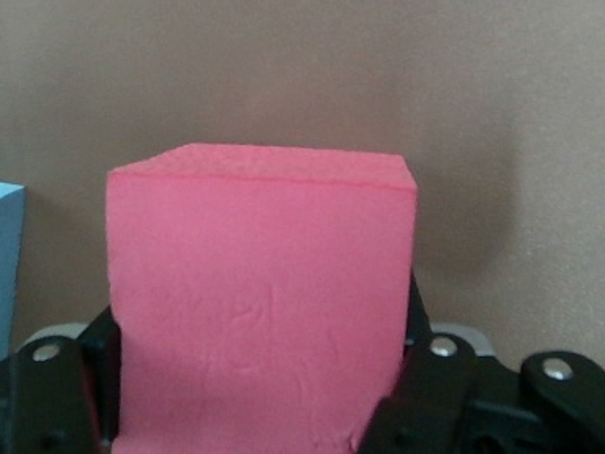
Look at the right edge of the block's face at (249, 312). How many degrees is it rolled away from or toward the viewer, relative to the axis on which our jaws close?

4° toward the viewer

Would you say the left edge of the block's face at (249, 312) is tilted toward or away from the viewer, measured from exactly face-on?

away from the viewer

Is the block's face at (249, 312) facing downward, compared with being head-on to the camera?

yes

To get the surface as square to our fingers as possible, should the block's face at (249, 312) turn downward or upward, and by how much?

turn it 1° upward

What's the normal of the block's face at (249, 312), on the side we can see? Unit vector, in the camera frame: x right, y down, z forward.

x=-0.10, y=0.33, z=-0.94

